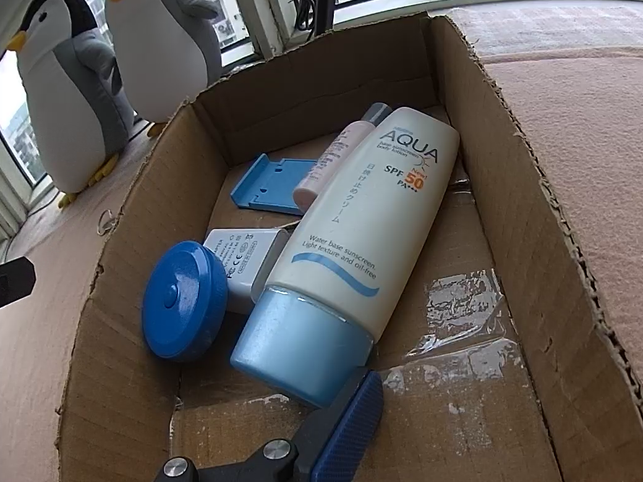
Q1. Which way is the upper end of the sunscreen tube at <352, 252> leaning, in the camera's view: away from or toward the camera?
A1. away

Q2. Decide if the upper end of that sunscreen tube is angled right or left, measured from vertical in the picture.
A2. right

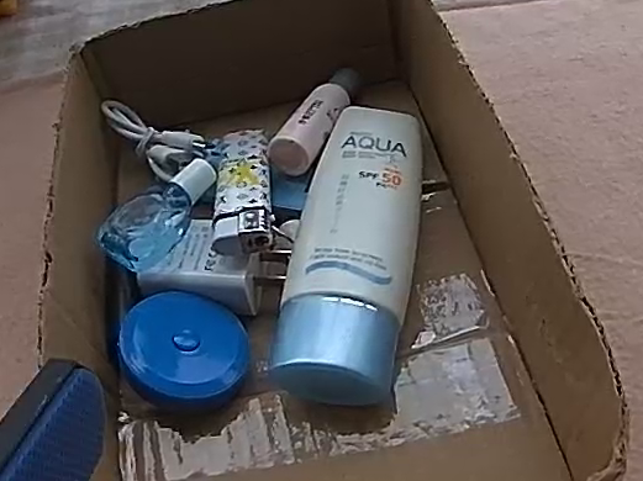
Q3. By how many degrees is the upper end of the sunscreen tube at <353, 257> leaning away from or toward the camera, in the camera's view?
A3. away by 37 degrees

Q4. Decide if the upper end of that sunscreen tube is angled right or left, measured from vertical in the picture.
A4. right

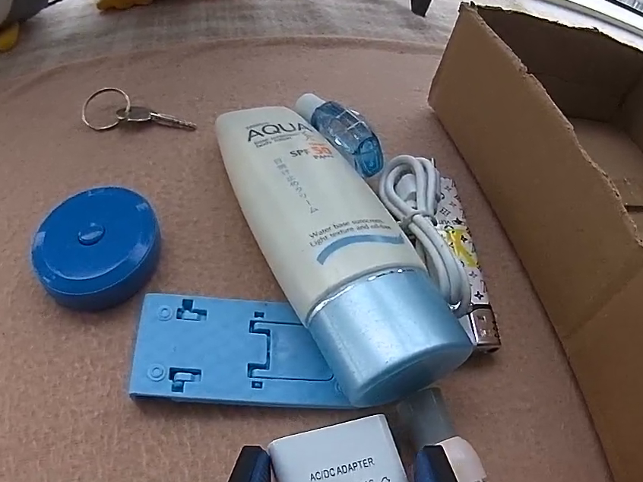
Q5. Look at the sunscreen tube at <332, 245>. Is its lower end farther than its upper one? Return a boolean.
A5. false

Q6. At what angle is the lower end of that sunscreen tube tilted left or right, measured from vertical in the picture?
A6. right by 32 degrees

